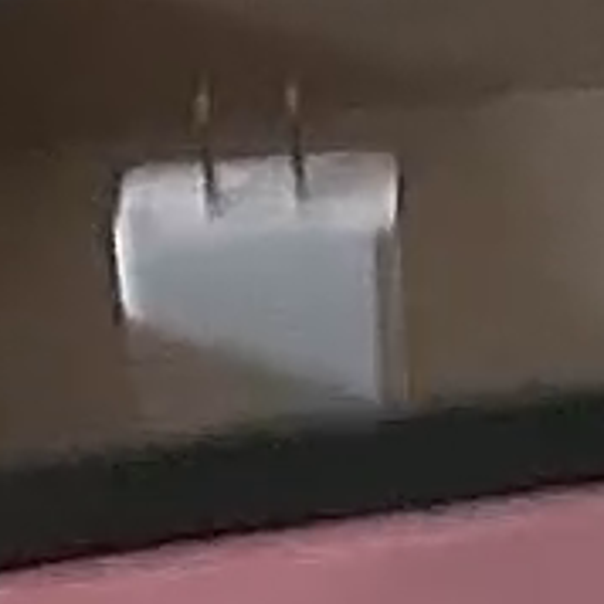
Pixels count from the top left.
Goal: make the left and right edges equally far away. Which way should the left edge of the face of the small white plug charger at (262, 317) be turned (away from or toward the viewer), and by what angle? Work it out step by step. Normal (right, down, forward): [-0.04, 0.37, -0.93]
Result: Turn it toward the viewer by 4°.
